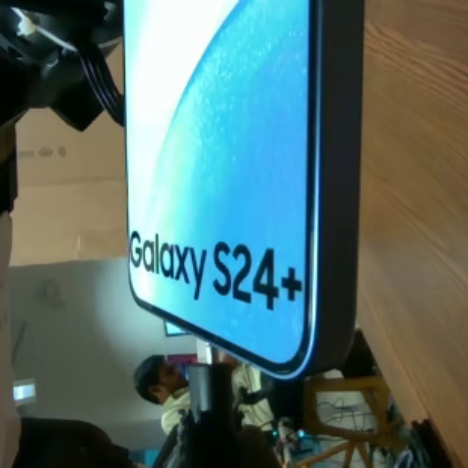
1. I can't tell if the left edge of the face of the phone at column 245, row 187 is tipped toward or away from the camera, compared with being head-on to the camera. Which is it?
away from the camera
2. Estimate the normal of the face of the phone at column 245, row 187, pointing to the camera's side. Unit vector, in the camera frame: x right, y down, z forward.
x=-0.86, y=0.01, z=-0.52
